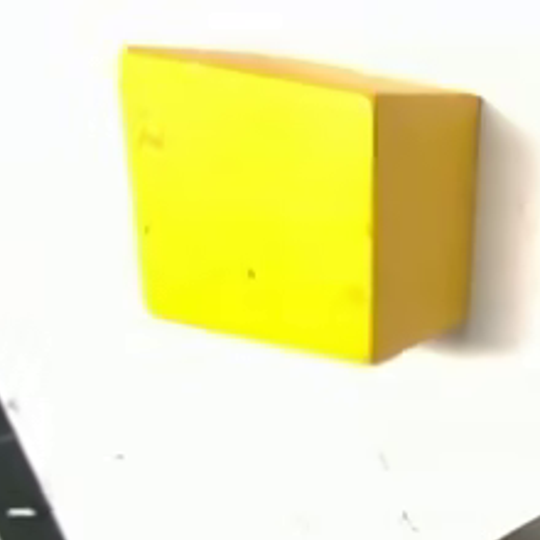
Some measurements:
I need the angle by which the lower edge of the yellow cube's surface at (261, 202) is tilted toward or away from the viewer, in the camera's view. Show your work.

Normal (right, down, forward): [-0.53, 0.19, -0.82]
Result: 9° away from the viewer.

